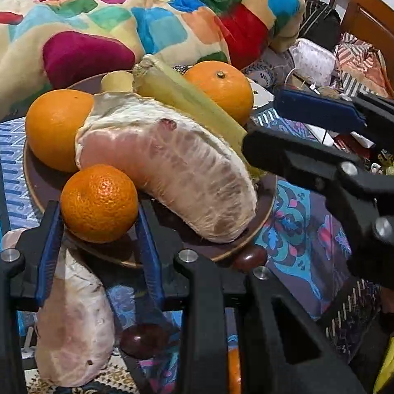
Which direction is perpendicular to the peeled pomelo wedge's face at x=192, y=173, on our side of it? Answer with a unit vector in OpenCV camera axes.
(0.20, 0.19, -0.96)
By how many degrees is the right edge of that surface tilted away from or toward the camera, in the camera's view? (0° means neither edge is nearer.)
11 degrees away
